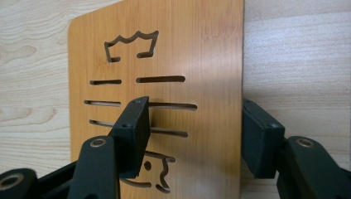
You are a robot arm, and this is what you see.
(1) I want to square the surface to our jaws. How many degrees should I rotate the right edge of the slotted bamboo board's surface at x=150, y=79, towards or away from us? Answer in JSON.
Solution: {"turn": "away", "degrees": 25}
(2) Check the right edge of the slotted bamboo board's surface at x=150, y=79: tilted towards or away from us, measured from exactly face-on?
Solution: towards
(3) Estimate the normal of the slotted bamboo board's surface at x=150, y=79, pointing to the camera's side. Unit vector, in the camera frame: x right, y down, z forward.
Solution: [-0.41, 0.02, -0.91]
